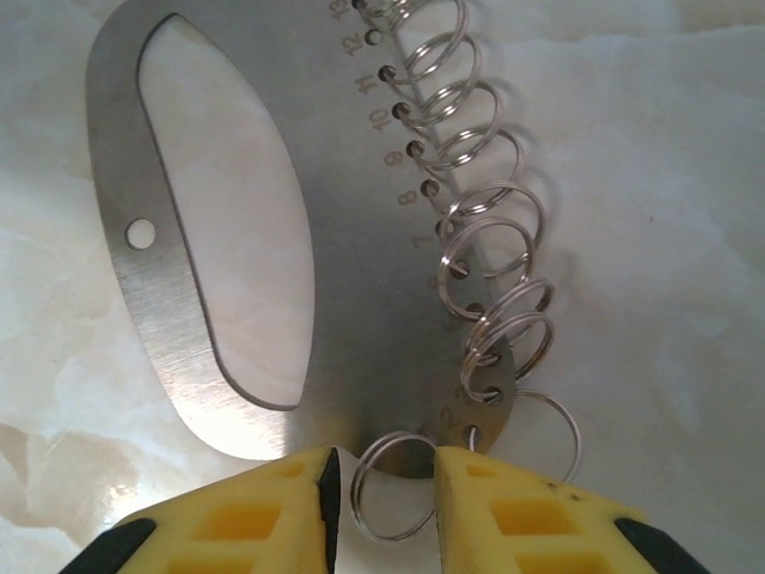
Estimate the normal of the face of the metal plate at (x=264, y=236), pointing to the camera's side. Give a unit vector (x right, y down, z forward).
(-0.10, -0.11, -0.99)
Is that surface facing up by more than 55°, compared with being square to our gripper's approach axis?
nope
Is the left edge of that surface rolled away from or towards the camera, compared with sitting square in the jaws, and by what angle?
away from the camera by 6°
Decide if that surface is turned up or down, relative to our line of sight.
up
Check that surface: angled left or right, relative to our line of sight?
left
